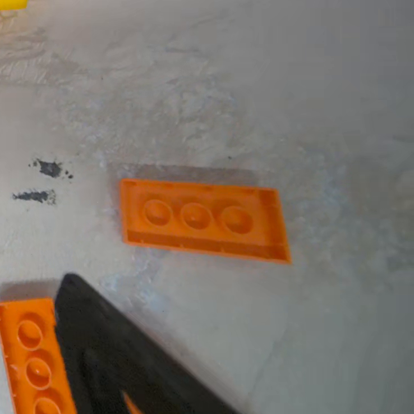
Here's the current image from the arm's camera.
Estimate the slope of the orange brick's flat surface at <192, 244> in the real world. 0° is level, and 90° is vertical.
3°.
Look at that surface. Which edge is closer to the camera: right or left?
Left.
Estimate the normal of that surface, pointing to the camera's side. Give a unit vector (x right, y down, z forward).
[0.28, -0.15, -0.95]
